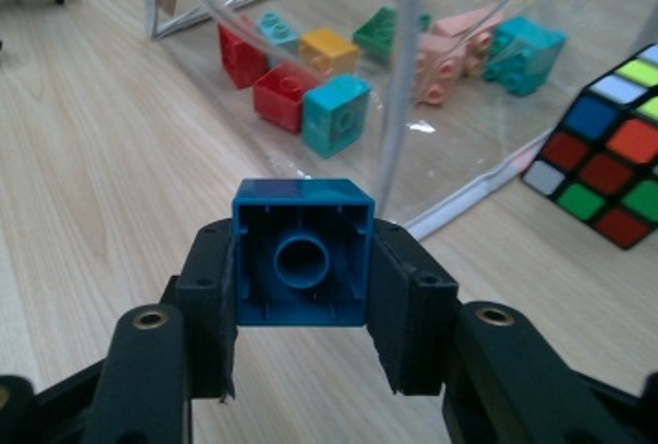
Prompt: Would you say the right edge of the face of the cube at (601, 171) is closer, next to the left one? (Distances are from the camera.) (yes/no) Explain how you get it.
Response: Normal (right, down, forward): x=-0.76, y=0.48, z=-0.44
Result: yes

